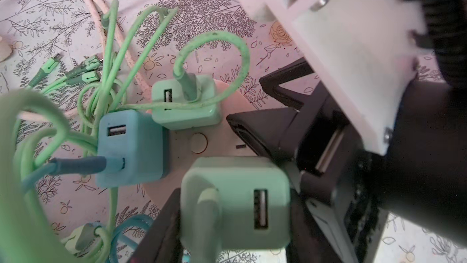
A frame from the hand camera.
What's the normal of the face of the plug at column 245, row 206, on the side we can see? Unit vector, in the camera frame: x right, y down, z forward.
x=-0.06, y=0.12, z=-0.99
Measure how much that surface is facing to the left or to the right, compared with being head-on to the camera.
Left by 1 degree
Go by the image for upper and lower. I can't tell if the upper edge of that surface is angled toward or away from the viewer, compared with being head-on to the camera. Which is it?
Toward
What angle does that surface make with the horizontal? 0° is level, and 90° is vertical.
12 degrees
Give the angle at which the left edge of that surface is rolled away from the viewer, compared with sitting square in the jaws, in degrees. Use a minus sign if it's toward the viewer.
3
